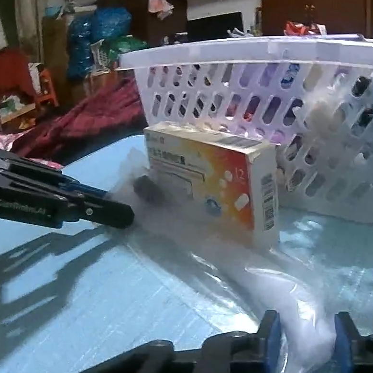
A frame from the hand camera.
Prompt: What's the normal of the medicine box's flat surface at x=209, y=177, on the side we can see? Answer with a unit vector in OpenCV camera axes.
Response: [-0.80, 0.24, -0.55]

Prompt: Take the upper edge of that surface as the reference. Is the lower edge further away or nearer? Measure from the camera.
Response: Further away.

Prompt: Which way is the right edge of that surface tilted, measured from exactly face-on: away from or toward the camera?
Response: Toward.

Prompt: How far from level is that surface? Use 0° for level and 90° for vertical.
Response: 83°.

